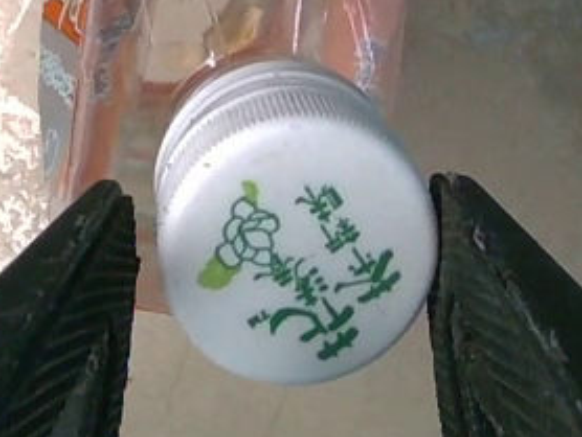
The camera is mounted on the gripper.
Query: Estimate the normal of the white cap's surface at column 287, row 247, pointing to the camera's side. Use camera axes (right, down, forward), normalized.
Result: x=0.09, y=0.44, z=-0.90
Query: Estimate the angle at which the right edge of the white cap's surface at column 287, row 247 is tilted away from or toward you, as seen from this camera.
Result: away by 5 degrees
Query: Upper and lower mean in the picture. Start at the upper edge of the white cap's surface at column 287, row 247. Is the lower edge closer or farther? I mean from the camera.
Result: farther
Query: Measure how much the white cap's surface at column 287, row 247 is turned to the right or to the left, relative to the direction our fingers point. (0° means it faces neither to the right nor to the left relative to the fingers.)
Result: right by 5 degrees
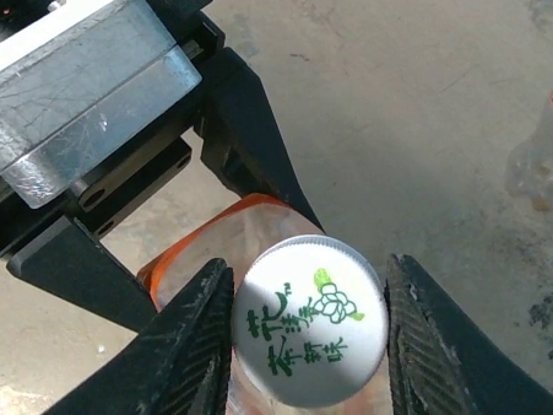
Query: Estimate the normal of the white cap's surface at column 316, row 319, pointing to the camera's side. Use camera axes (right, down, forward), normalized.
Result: x=-0.09, y=0.05, z=-0.99
